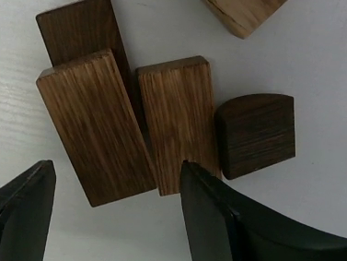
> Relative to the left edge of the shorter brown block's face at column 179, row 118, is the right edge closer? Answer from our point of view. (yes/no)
No
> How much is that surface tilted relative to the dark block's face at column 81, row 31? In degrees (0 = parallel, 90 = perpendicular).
2°
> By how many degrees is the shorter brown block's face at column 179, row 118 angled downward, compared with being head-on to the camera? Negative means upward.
22
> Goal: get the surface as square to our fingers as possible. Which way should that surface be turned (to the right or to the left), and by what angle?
Turn it to the left by 2°
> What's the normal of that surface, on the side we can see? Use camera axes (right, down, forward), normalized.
(0.17, 0.39, -0.90)
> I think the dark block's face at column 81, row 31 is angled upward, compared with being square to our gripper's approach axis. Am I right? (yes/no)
Yes
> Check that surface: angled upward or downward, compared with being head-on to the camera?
Downward
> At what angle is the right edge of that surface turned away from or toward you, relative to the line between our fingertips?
0°
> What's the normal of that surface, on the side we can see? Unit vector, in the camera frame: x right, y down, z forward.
(0.13, 0.40, -0.91)
